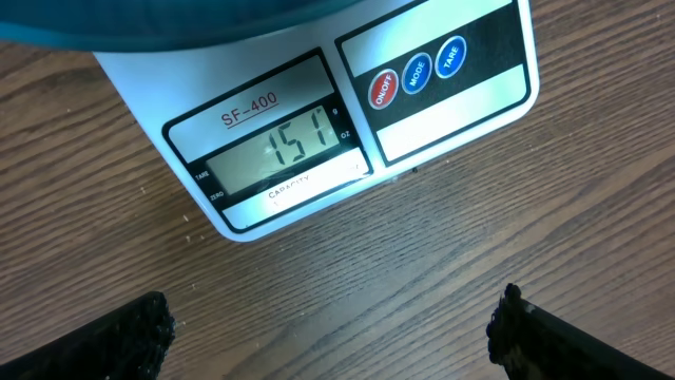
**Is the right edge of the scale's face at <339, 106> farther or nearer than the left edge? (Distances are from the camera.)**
farther

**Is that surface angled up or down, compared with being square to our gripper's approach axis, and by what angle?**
0 degrees

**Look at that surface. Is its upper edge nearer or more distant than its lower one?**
nearer

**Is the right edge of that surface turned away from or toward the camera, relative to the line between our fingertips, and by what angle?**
9 degrees away

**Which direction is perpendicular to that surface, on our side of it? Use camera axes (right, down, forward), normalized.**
[0.15, 0.44, -0.89]

